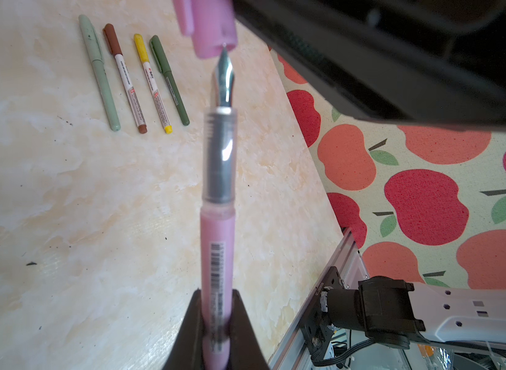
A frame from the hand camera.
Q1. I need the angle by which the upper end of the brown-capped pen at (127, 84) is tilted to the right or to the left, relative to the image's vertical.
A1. 19 degrees left.

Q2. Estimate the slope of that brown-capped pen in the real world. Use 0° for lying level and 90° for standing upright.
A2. 1 degree.

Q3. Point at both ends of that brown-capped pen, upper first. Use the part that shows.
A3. (107, 23) and (144, 133)

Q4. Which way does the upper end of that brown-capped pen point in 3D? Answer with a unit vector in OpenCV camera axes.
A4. [-0.36, -0.93, -0.01]

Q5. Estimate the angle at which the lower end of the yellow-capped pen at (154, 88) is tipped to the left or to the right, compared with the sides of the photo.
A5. 18 degrees right.

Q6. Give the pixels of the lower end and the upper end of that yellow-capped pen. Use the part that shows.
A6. (169, 133) and (135, 33)

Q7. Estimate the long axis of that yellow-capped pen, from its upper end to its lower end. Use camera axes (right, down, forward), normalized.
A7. [0.35, 0.94, 0.01]

